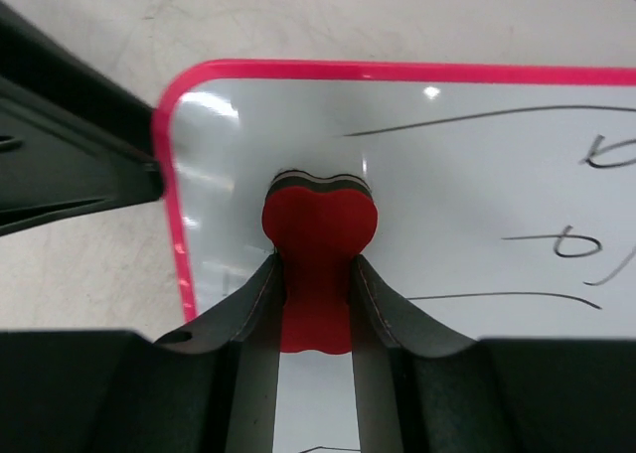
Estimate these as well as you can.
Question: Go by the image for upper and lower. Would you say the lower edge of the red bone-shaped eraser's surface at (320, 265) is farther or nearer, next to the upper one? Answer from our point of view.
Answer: farther

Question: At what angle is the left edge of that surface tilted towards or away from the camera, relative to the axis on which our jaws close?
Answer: 2 degrees towards the camera

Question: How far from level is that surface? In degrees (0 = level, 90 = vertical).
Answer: 34 degrees

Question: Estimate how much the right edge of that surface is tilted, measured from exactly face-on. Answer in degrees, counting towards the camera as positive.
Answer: -2

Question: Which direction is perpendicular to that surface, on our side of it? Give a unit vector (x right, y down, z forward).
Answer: x=0.03, y=0.45, z=-0.89

